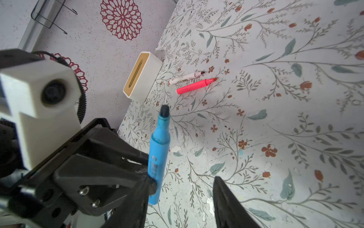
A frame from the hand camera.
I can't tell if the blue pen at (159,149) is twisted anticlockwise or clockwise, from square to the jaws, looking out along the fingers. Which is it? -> clockwise
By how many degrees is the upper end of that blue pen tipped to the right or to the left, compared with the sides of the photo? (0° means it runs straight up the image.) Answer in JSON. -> {"direction": "right", "degrees": 5}
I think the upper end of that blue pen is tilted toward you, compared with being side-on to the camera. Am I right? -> yes
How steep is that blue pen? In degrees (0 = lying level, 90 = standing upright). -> 30°
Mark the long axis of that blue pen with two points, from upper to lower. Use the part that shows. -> (163,104) and (154,204)
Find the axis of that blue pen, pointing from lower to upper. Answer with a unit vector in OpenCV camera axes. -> x=0.16, y=-0.84, z=-0.53
